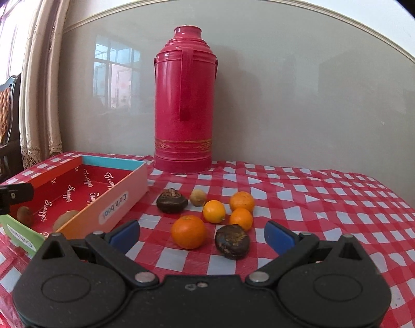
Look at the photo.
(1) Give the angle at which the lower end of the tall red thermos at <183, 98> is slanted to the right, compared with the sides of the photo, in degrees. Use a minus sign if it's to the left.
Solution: -2
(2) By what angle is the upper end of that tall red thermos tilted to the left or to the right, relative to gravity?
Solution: 0 degrees
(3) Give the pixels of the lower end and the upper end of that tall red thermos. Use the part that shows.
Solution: <183, 173> and <187, 25>
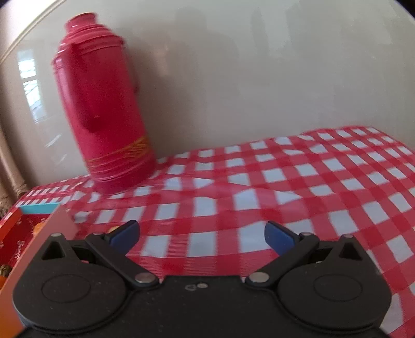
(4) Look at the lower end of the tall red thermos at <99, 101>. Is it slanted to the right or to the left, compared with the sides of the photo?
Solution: Right
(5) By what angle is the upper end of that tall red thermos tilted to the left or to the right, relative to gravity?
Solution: Right by 1 degree
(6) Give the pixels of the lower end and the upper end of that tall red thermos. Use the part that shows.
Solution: <130, 188> and <81, 14>
